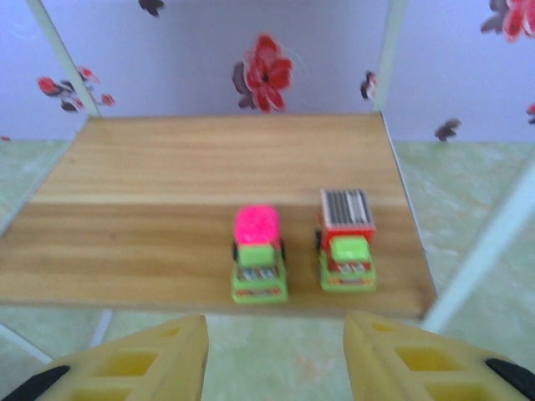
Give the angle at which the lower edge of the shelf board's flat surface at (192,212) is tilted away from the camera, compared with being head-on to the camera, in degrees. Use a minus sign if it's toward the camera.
-42
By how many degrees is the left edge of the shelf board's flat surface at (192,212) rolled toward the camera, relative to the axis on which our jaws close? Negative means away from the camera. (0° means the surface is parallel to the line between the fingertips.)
-2
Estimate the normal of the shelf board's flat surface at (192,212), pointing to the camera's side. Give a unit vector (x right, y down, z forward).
[-0.06, -0.68, -0.74]
